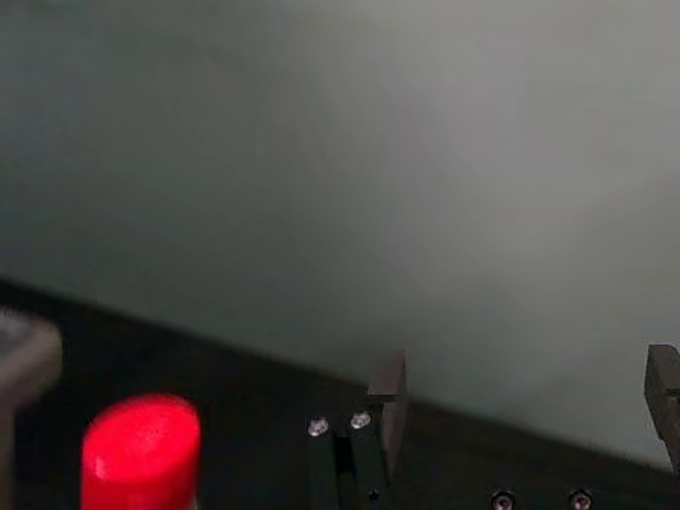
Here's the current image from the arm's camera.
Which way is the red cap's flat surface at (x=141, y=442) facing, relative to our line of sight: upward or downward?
Upward.
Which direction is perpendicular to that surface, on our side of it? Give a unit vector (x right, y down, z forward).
x=0.11, y=-0.84, z=-0.54
